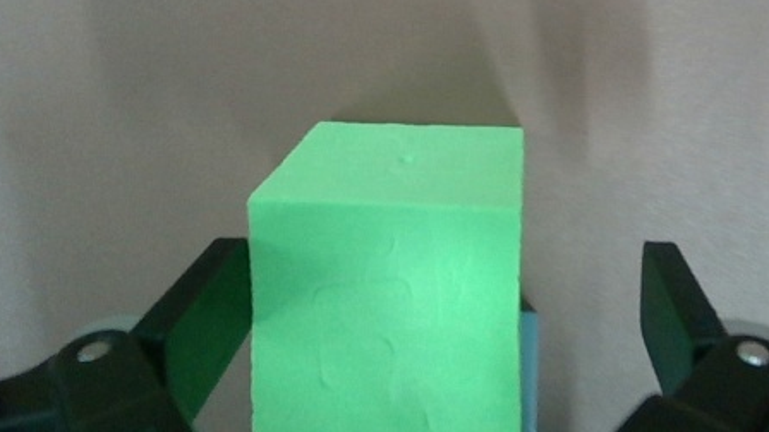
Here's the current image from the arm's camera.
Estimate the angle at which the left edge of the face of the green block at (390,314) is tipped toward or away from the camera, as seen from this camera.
12 deg away.
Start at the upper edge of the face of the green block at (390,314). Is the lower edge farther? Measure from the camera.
Yes.
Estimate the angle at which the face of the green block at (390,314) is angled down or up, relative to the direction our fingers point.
1 deg down.
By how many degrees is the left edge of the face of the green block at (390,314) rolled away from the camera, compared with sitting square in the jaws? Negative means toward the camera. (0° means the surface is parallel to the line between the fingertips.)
3
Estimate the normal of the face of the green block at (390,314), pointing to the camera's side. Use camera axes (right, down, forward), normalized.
[-0.19, 0.37, -0.91]
